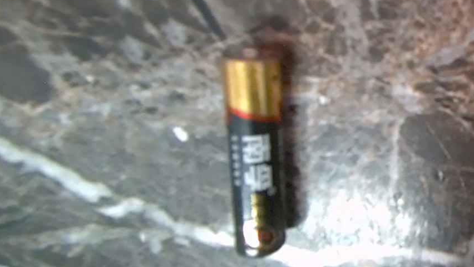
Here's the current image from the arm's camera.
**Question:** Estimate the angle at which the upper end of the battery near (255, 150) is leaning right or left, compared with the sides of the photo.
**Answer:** 3° left.

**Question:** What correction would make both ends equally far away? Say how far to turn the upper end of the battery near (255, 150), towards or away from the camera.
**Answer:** Turn it 22° away from the camera.

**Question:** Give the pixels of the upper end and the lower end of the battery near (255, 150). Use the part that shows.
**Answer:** (249, 47) and (261, 256)

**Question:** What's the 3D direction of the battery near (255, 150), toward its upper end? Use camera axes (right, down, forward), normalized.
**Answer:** x=-0.08, y=-0.94, z=-0.32

